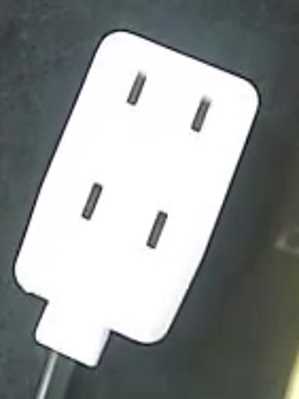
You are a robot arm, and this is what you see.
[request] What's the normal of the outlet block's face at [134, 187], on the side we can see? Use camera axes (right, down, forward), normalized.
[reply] (0.12, -0.07, -0.99)
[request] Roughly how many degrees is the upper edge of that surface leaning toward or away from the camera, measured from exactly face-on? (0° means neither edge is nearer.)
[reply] 5 degrees away.
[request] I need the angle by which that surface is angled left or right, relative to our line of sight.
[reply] 6 degrees right.
